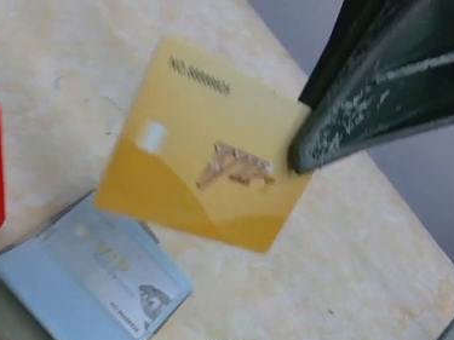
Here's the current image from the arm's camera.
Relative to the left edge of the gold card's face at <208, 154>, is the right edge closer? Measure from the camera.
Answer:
No
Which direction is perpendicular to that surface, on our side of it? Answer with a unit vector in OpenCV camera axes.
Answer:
[0.59, 0.34, -0.73]
